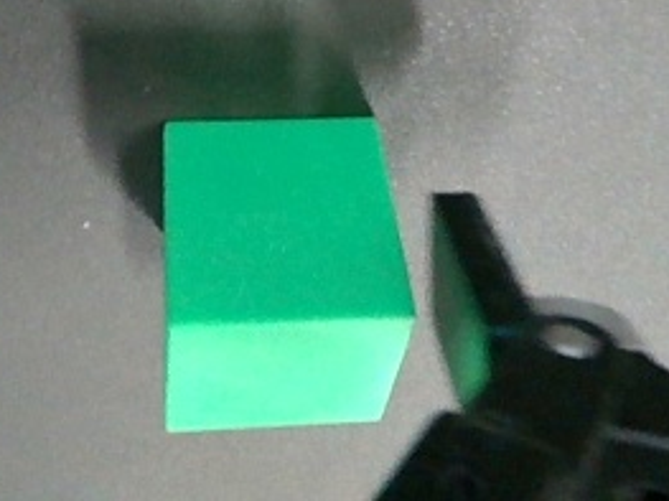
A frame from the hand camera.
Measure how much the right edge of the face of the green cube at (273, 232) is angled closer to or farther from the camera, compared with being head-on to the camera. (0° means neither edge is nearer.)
4° farther from the camera

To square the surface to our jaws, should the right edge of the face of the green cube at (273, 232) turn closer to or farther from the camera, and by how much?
turn it 4° closer to the camera

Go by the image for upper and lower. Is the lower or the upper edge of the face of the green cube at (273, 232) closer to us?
the lower edge

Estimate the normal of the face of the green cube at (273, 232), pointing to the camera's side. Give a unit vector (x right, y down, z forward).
x=0.11, y=-0.45, z=-0.88

